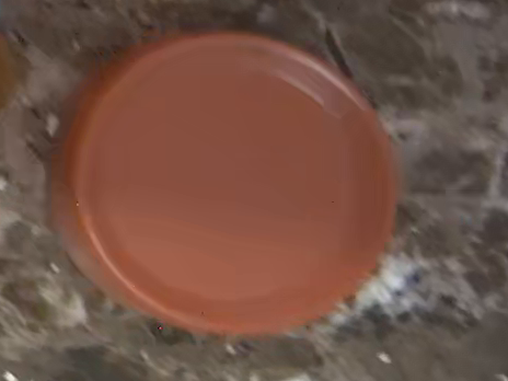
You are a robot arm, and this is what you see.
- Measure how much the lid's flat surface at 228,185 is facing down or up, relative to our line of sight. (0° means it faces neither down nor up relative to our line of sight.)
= 2° down
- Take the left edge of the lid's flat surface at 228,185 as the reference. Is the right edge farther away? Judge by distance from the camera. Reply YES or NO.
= YES
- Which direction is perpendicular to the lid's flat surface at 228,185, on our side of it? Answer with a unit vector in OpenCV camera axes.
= x=0.45, y=0.03, z=-0.89
